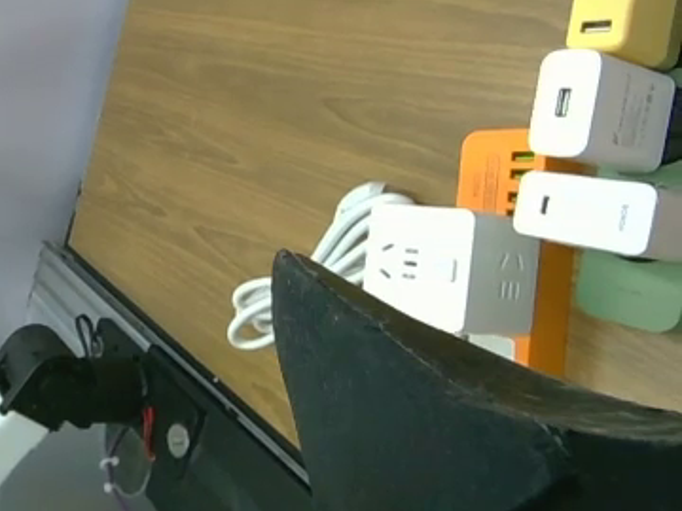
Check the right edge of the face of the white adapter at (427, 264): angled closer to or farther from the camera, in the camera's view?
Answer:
closer
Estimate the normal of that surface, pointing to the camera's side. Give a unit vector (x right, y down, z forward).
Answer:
(-0.65, -0.07, -0.76)
